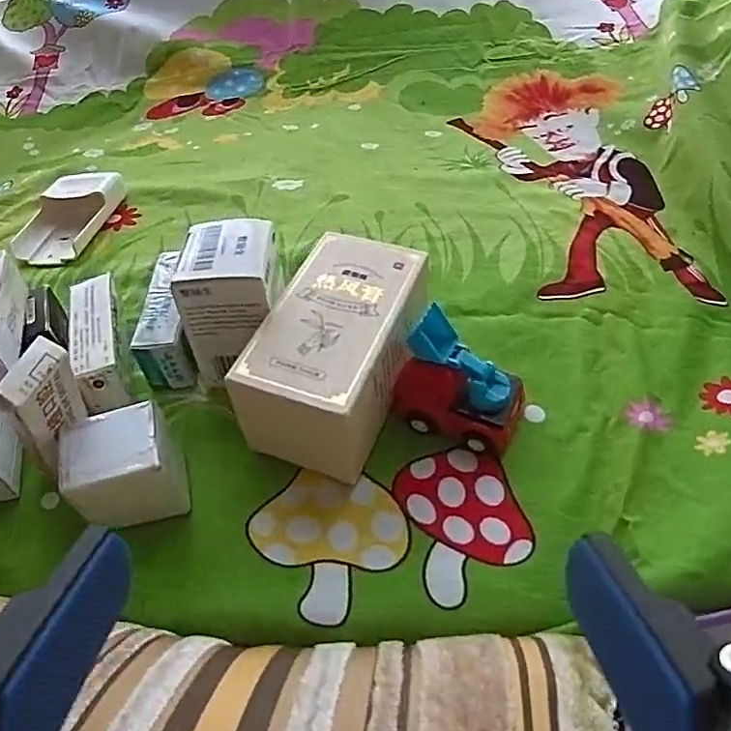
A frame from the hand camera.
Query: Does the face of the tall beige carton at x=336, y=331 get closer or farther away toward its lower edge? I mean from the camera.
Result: closer
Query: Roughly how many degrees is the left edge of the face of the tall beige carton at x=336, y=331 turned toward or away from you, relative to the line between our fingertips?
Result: away by 3°
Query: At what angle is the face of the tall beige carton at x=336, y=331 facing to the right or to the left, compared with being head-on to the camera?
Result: left by 5°
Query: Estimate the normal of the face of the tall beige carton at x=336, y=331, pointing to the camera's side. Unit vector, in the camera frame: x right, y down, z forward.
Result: (-0.03, -0.63, -0.77)
